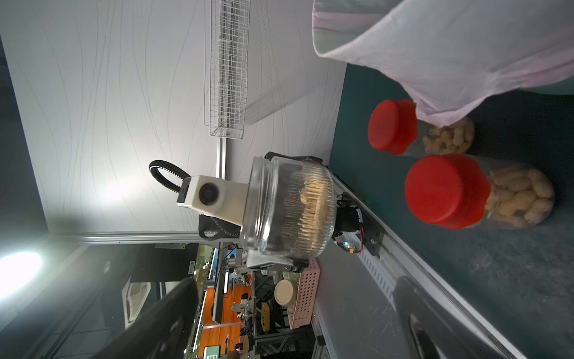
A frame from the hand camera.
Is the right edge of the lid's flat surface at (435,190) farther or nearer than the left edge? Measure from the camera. nearer
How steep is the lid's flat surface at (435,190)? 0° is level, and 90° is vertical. 4°
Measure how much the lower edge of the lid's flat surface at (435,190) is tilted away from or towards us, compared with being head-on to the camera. 0°
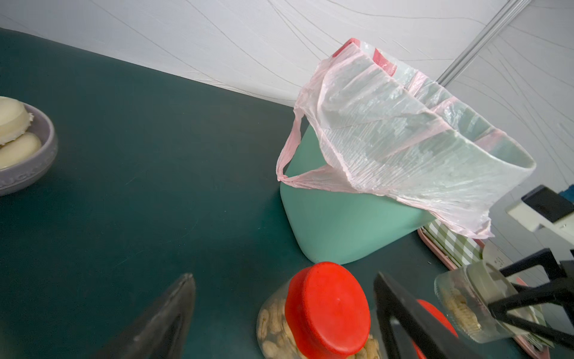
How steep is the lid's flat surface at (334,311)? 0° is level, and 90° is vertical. 3°
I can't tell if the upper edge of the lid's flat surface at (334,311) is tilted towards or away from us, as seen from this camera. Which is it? away
